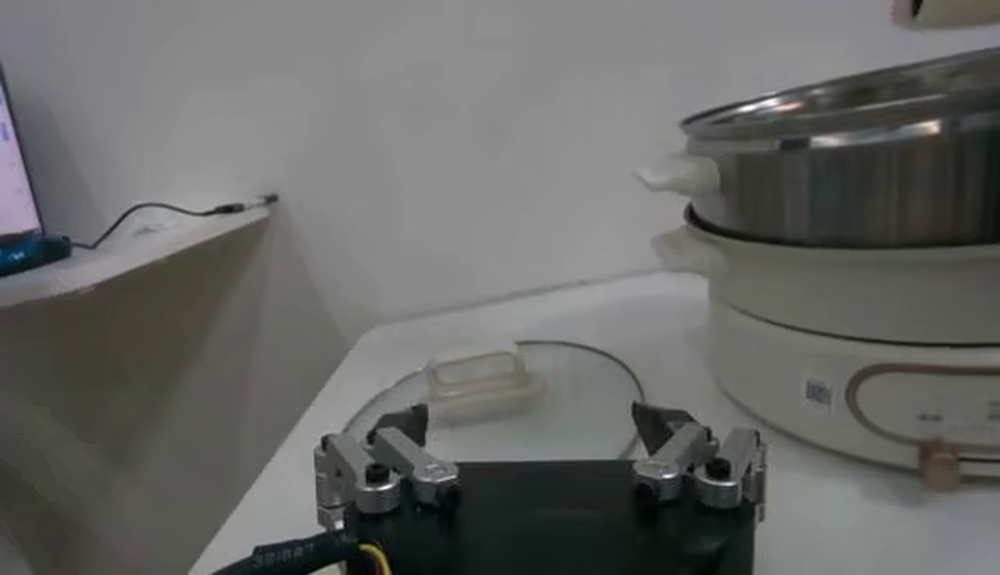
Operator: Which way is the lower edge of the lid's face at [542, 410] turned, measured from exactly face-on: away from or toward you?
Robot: toward
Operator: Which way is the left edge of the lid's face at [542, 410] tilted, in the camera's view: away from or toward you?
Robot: away
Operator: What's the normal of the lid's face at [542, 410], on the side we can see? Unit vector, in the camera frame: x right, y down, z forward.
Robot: [-0.20, -0.93, -0.32]
